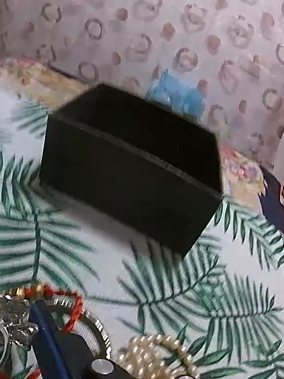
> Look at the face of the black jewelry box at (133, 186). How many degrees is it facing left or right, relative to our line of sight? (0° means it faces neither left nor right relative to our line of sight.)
16 degrees left
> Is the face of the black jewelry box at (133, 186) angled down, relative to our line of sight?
Yes
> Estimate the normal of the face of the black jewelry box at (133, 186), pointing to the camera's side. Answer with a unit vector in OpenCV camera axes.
x=-0.23, y=0.48, z=-0.85
